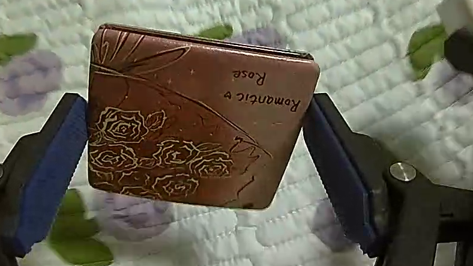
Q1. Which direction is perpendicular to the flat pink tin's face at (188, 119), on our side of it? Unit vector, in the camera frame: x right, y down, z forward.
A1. [0.09, 0.54, -0.84]

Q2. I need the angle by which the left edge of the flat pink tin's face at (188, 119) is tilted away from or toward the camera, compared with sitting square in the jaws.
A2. 2° away

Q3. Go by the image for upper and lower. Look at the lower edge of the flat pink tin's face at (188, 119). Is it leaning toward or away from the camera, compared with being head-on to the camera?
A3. Away

